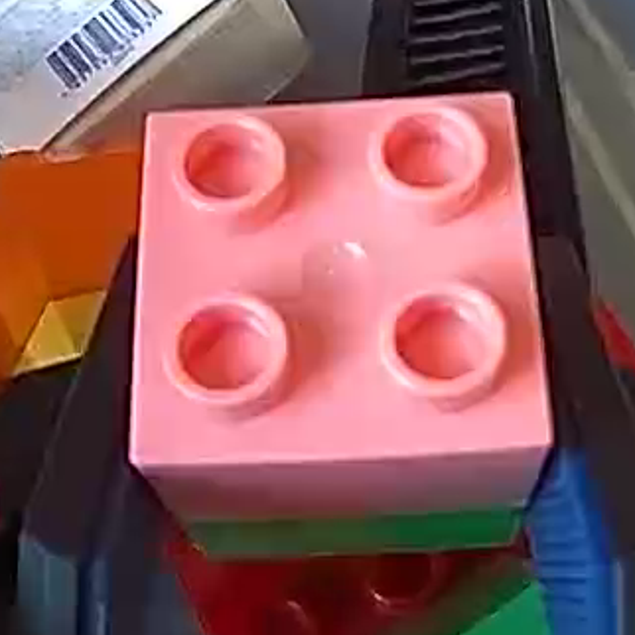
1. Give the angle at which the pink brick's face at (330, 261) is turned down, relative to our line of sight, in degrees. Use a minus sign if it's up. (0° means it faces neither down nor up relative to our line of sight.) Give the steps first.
Normal (right, down, forward): x=-0.02, y=-0.39, z=-0.92
Result: -26
